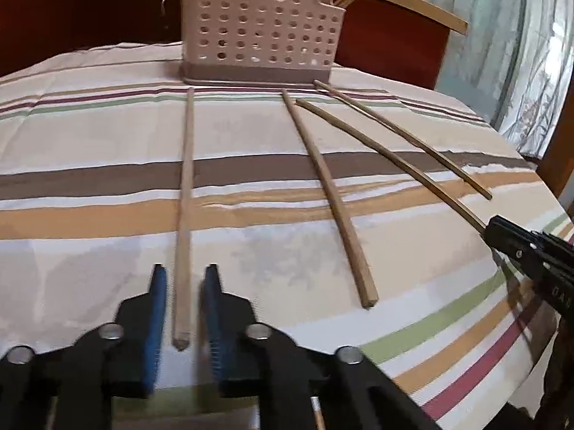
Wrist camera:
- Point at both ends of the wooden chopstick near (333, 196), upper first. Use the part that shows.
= (281, 90) and (371, 306)
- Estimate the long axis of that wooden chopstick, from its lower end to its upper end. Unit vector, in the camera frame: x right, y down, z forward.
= (-0.18, -0.72, 0.67)
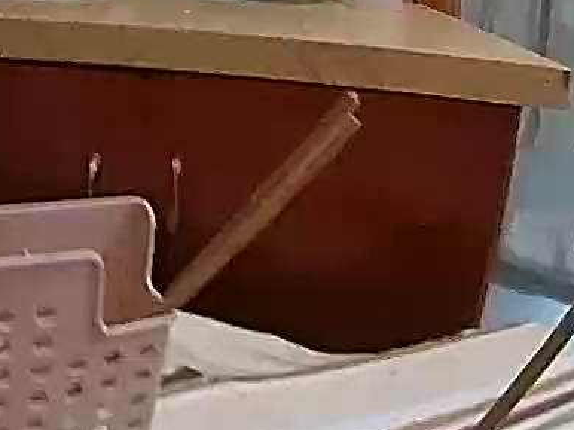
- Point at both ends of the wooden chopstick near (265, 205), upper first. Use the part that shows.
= (362, 100) and (164, 307)
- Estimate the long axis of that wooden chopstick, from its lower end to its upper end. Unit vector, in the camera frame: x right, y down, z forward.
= (0.69, -0.68, -0.23)
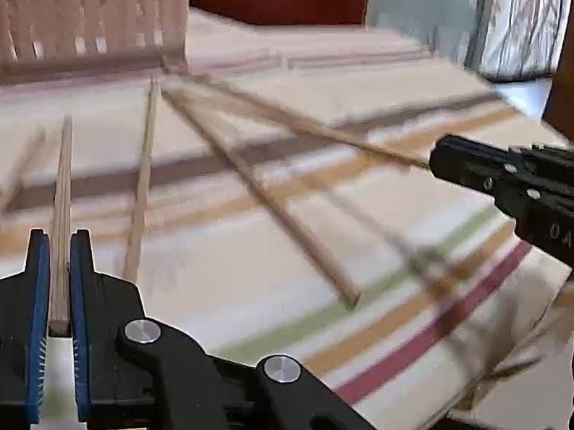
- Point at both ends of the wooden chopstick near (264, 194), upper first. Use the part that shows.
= (162, 90) and (358, 303)
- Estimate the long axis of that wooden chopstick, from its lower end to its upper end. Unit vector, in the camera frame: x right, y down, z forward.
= (-0.59, -0.62, 0.52)
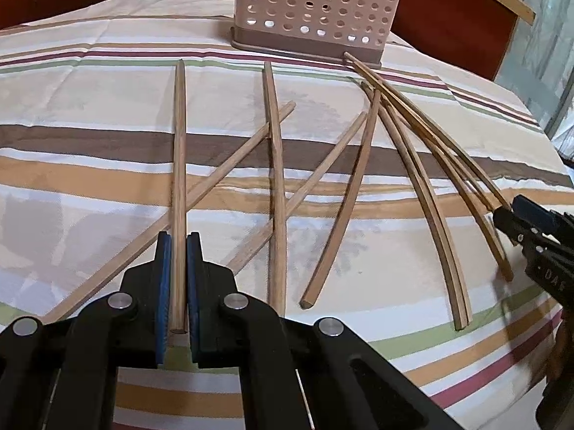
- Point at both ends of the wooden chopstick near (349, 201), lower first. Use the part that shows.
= (304, 308) and (378, 89)
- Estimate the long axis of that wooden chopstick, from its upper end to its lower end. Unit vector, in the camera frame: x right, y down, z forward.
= (-0.39, 0.71, -0.59)
